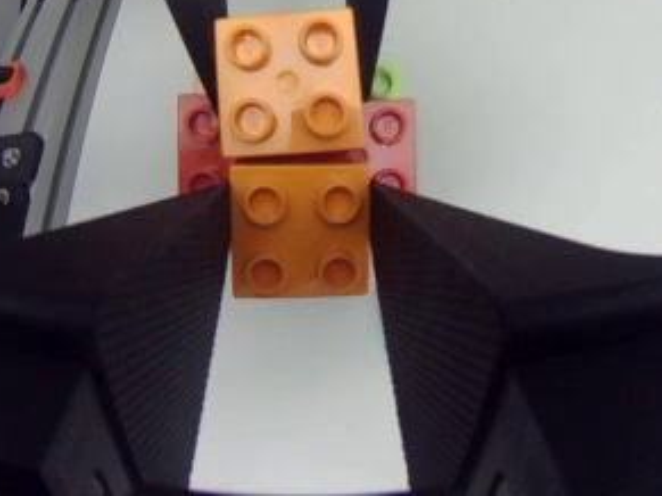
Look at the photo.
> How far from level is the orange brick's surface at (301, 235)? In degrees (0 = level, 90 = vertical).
38°.
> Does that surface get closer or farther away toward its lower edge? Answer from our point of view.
Farther away.
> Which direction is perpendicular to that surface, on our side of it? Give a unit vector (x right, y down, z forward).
x=0.03, y=0.27, z=-0.96
